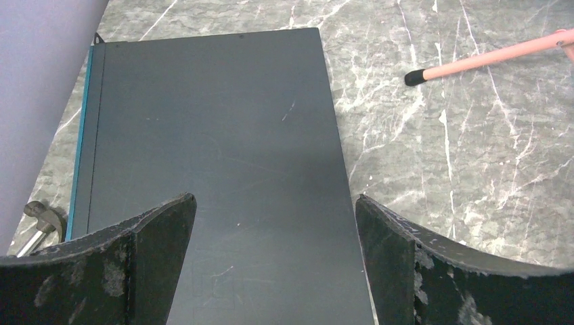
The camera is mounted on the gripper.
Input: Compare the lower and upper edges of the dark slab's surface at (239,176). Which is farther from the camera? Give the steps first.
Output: Normal (right, down, forward): (0.03, -0.32, -0.95)
Result: Upper.
